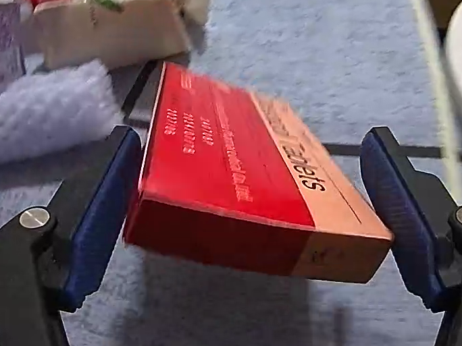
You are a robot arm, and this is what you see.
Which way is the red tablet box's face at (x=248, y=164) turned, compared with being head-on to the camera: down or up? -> Up
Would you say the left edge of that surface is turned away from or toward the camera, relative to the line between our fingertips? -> Toward
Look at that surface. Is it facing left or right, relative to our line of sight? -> Right
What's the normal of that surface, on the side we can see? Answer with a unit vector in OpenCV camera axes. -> x=0.28, y=-0.85, z=-0.44
